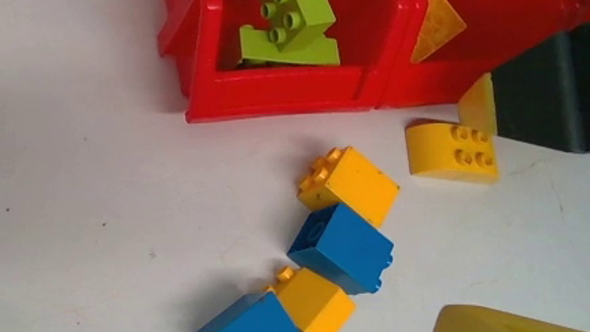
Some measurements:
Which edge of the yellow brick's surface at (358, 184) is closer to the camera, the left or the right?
Left.

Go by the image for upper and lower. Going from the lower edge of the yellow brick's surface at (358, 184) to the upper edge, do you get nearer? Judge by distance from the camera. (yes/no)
No.

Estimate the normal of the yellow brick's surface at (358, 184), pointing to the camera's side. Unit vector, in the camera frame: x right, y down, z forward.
[0.46, -0.28, -0.84]

